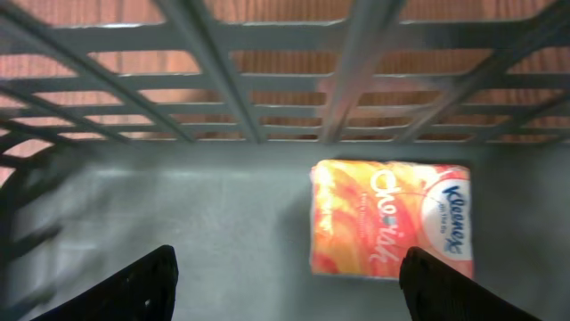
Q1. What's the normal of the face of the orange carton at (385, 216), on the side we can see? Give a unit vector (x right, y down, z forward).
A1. [-0.05, -0.22, -0.97]

